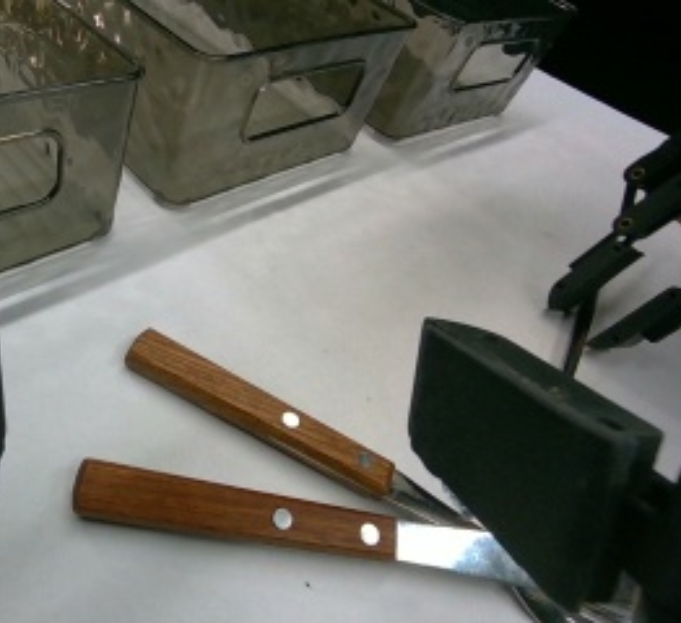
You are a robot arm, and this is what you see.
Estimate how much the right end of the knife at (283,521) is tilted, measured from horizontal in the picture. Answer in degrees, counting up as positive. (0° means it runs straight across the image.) -9
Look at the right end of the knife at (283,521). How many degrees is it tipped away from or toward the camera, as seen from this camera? Away by 22 degrees
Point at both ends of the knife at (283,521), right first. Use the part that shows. (533,562) and (75,485)
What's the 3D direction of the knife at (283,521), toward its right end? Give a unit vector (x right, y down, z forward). (0.91, 0.19, 0.36)
